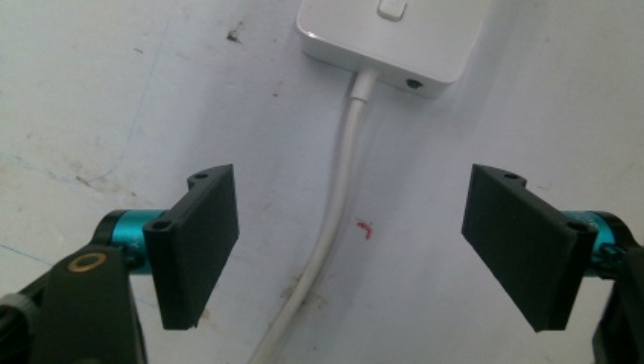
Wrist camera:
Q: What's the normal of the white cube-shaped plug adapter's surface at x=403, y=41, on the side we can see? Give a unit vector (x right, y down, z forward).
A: x=-0.05, y=0.01, z=-1.00
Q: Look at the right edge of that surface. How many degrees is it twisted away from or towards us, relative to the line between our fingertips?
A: 3° towards.
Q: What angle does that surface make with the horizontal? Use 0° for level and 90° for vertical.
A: 1°.
